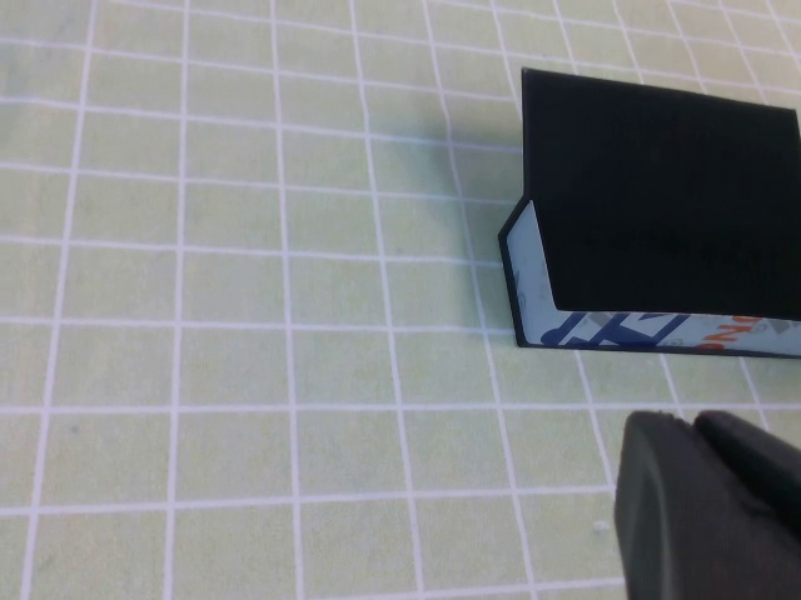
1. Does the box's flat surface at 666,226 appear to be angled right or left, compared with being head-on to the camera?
Right
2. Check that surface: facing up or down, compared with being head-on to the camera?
Up
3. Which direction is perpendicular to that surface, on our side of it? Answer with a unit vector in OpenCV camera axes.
x=0.19, y=-0.33, z=-0.92
